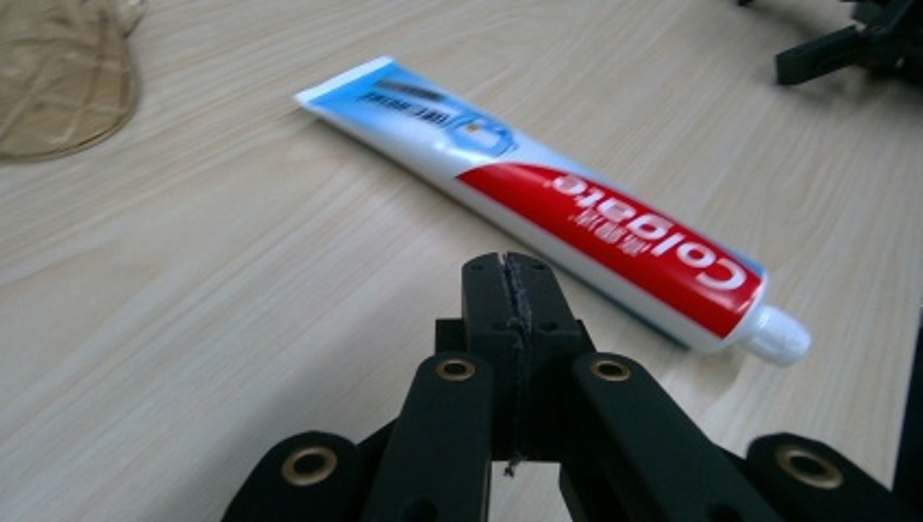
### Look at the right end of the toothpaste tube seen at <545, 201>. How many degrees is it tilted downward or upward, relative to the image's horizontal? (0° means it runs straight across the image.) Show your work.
Ends: right <803, 353>; left <311, 64>
Result: Down by 30°

